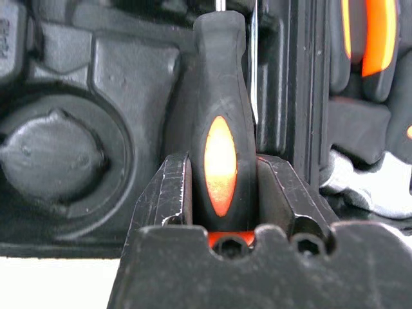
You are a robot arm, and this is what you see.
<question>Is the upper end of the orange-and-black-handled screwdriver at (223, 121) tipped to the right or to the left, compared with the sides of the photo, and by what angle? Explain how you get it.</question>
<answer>Ends: upper (221, 0); lower (225, 230)
Result: 1 degree left.</answer>
